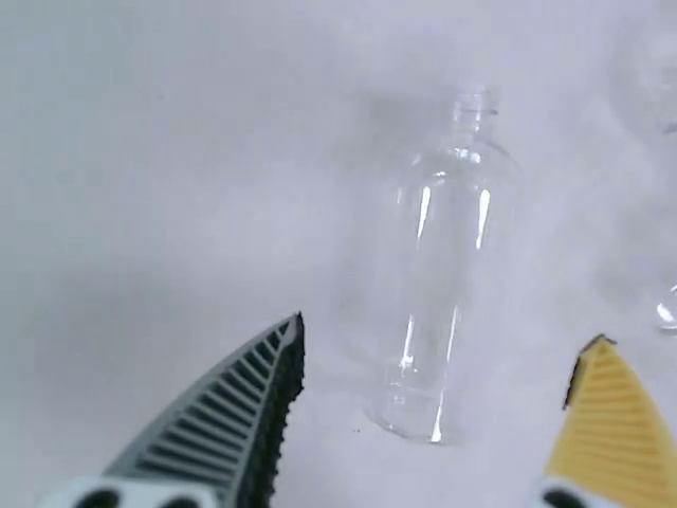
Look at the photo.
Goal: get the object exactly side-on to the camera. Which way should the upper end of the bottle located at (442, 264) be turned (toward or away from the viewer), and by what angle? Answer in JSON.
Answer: {"turn": "away", "degrees": 5}
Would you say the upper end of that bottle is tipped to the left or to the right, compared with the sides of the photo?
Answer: Right
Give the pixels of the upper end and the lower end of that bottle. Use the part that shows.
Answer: (478, 86) and (409, 438)
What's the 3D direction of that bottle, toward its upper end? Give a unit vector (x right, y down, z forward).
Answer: x=0.17, y=-0.98, z=-0.10
